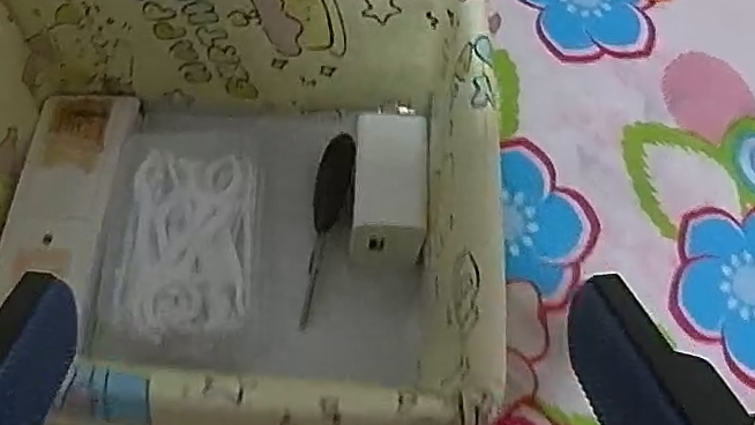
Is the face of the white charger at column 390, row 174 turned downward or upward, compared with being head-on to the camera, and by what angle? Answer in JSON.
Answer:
{"direction": "up", "degrees": 27}
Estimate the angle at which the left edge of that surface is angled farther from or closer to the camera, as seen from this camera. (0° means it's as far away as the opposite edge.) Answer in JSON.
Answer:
{"direction": "closer", "degrees": 3}
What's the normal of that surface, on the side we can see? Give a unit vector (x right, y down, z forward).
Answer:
(0.03, -0.41, -0.91)
